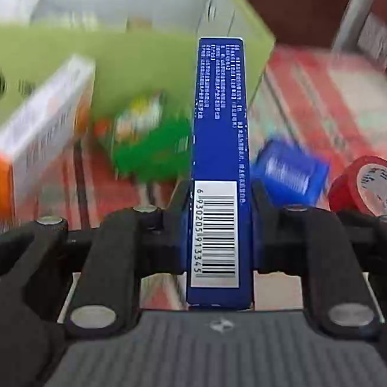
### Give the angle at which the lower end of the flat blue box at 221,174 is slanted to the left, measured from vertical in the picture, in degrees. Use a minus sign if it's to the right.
0

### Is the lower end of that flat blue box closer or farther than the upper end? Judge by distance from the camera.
closer

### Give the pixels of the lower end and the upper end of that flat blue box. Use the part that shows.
220,310 and 221,37

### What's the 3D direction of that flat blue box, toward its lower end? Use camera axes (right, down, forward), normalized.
x=-0.04, y=0.85, z=-0.53

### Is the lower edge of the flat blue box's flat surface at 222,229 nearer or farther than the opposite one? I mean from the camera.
nearer

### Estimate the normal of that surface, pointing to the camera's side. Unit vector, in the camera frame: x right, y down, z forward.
x=-0.04, y=-0.58, z=-0.81

